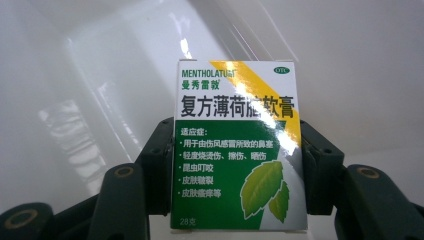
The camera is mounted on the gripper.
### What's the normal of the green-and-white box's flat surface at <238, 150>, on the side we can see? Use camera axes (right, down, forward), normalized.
(0.01, -0.24, -0.97)

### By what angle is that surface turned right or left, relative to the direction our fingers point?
0 degrees

